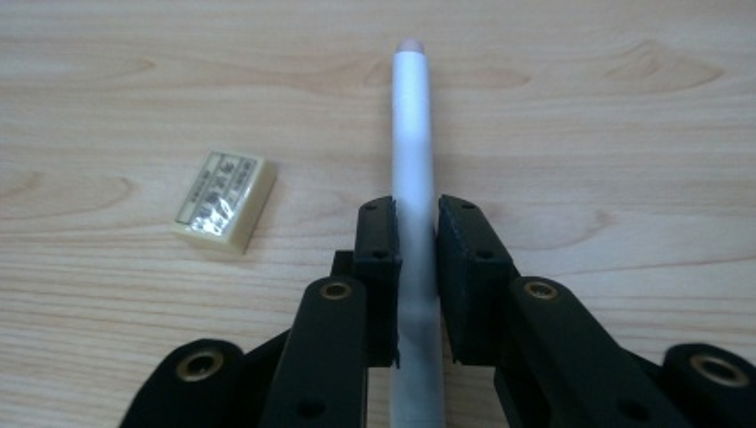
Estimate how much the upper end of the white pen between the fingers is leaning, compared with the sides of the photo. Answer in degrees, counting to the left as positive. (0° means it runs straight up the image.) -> 2
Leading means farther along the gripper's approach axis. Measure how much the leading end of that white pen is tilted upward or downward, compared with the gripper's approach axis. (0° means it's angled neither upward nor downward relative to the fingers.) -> upward by 48 deg
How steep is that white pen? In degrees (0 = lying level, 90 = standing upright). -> 2 deg
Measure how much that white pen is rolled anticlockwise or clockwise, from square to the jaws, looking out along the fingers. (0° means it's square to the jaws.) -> 0 deg
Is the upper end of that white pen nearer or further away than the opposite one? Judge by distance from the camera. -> further away
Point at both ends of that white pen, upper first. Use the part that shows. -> [408, 40] and [422, 427]
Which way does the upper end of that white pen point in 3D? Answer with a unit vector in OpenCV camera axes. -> [0.01, -0.91, 0.40]
